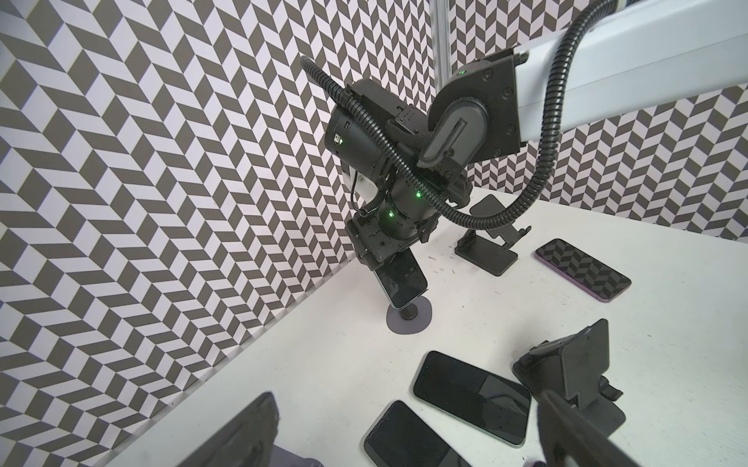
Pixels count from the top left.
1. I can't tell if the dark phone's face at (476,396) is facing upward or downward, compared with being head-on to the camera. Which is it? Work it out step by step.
Normal (right, down, forward): x=-0.21, y=-0.77, z=-0.60
Result: up
